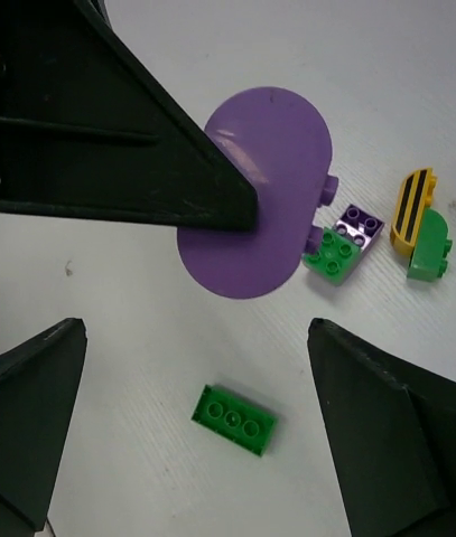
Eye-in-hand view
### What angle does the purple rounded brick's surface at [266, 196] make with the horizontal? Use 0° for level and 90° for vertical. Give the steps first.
Normal (right, down, forward): x=-0.13, y=0.07, z=-0.99
Up: x=-0.27, y=-0.25, z=-0.93
Result: 20 deg

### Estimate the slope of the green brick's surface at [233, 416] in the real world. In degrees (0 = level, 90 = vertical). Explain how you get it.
Normal (right, down, forward): x=-0.28, y=-0.30, z=-0.91
Up: x=-0.27, y=-0.25, z=-0.93
Result: 3 deg

